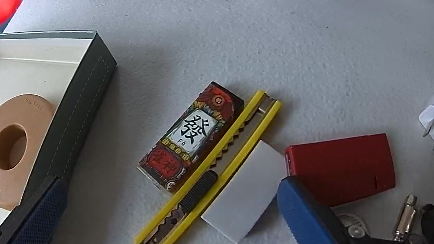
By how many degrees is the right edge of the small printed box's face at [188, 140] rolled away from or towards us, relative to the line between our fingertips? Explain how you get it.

Normal (right, down, forward): (-0.05, -0.39, -0.92)
Line between the fingertips: (0.98, 0.00, 0.19)
Result: 13° towards

